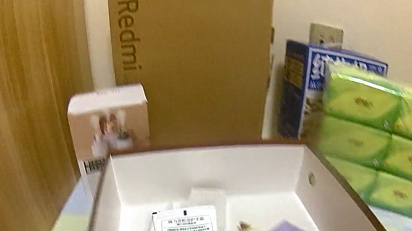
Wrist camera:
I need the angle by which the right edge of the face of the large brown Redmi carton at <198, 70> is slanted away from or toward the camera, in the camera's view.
toward by 9 degrees

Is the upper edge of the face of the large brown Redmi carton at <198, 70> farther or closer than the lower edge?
closer

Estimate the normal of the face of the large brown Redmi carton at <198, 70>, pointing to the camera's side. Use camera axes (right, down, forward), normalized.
[-0.13, 0.33, -0.93]

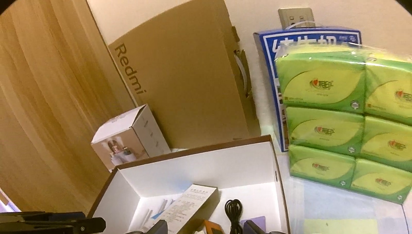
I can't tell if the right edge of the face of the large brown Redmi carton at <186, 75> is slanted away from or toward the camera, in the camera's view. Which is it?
toward

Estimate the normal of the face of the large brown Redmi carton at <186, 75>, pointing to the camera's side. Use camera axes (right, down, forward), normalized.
[-0.40, 0.50, -0.77]

